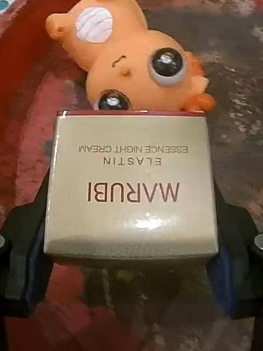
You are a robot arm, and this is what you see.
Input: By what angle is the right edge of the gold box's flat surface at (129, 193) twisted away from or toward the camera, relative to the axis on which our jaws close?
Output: away by 1 deg
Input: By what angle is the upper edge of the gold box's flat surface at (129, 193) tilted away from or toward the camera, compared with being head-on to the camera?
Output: away by 12 deg
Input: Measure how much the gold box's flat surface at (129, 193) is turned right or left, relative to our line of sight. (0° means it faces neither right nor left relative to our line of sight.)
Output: right by 1 deg
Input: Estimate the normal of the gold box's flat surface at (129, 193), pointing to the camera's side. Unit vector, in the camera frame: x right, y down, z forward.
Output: (0.03, -0.26, -0.97)
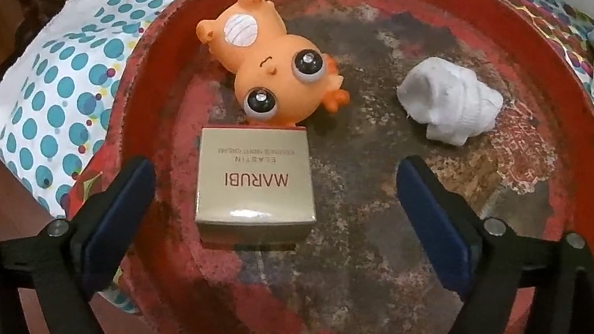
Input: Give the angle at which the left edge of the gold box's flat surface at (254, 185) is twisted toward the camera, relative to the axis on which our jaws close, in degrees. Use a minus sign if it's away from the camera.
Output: 5
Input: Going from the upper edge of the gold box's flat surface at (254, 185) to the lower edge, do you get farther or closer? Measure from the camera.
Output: closer
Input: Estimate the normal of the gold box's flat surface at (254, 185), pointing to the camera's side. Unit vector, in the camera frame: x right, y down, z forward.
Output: (0.16, -0.38, -0.91)
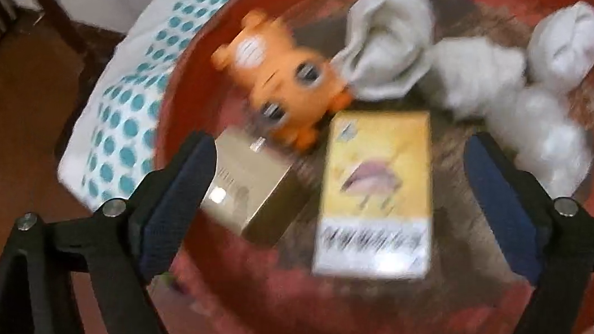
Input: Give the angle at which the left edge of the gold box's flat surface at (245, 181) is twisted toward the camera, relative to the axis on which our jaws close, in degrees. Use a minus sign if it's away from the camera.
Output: -7
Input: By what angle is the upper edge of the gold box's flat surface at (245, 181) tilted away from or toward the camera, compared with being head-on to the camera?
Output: away by 21 deg
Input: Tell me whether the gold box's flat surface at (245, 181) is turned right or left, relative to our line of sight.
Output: left
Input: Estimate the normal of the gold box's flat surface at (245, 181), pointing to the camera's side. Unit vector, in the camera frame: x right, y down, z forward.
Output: (-0.21, -0.37, -0.90)
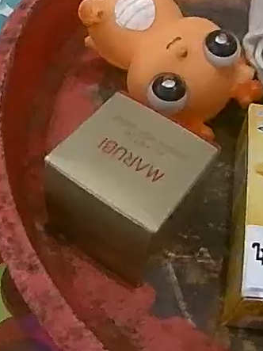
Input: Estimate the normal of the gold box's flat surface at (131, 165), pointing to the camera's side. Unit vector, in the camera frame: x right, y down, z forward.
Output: (0.06, -0.55, -0.83)
